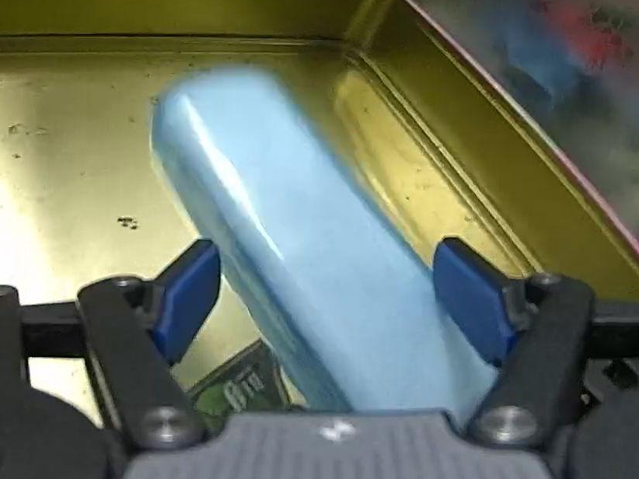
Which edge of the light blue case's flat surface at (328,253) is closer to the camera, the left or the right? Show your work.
Normal (right, down, forward): [0.31, -0.38, -0.87]
Result: left
